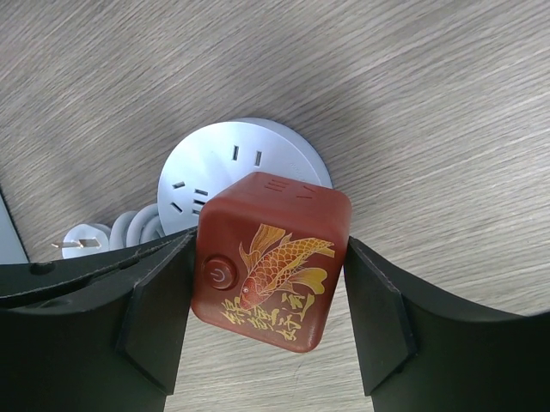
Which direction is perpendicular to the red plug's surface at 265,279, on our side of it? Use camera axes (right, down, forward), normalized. x=-0.24, y=0.27, z=-0.93
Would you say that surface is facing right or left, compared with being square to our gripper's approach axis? left
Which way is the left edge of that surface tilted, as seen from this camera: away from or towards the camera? away from the camera
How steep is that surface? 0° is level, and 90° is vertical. 3 degrees
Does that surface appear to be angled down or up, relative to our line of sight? down
